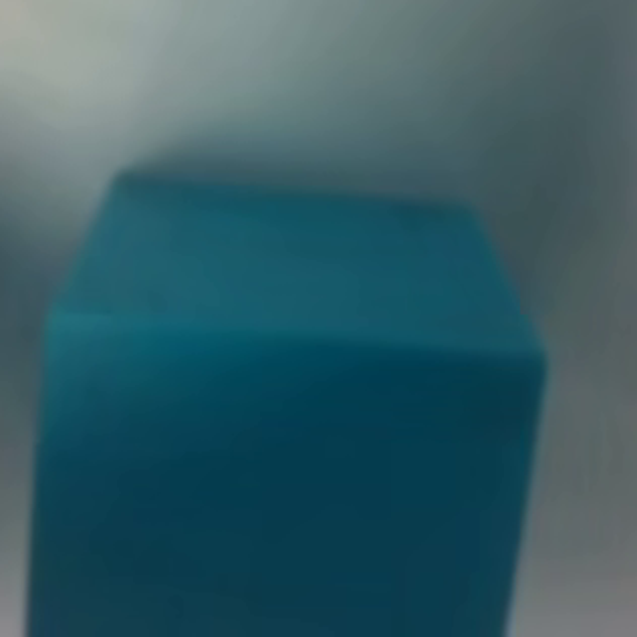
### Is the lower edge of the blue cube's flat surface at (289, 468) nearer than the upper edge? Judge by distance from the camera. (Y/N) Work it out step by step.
Normal (right, down, forward): (0.07, 0.33, -0.94)
Result: N

